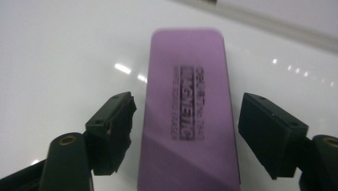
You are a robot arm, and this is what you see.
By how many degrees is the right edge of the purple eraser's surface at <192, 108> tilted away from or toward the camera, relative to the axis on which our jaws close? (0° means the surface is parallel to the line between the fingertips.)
Toward by 6°.
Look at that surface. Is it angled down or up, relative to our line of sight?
Up.
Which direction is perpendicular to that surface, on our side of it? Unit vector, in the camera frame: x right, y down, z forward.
x=-0.09, y=-0.39, z=-0.91
